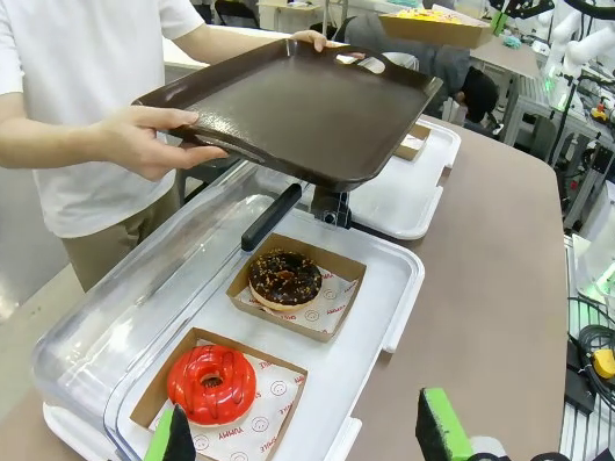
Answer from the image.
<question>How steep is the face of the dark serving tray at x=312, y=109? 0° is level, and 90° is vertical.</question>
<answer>2 degrees</answer>
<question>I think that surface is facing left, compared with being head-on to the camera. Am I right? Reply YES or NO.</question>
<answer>NO</answer>
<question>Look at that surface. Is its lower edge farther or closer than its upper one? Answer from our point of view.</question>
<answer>Closer</answer>
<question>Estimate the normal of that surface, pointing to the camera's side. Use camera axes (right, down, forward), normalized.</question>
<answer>(0.09, -0.74, -0.66)</answer>
